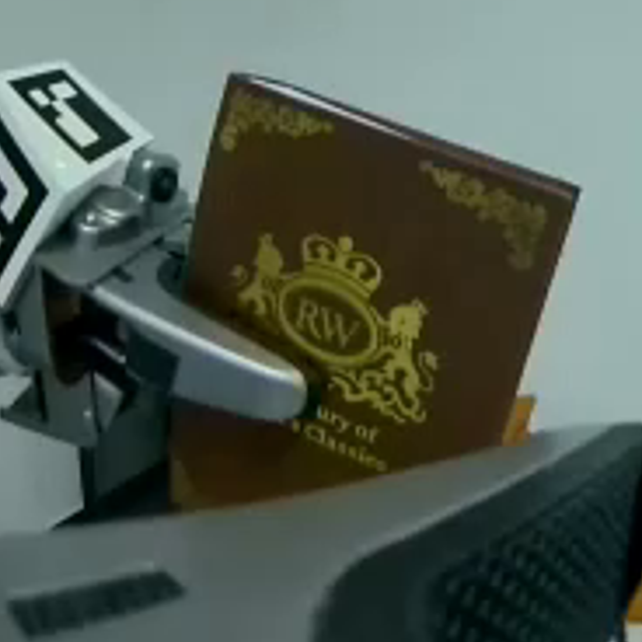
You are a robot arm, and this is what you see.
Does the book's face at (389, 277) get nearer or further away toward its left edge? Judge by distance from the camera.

further away

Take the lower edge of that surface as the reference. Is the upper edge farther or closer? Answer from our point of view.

closer

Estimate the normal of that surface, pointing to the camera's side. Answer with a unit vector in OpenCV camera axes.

x=-0.52, y=0.31, z=-0.80

